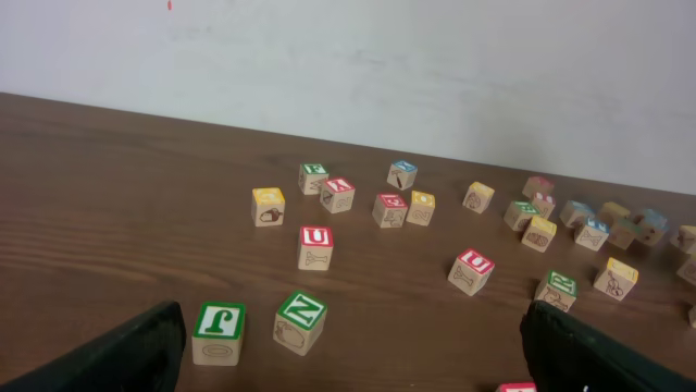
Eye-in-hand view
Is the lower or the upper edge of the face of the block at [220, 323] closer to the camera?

the lower edge

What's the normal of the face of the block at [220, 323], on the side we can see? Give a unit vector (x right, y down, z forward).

[0.18, -0.83, -0.52]

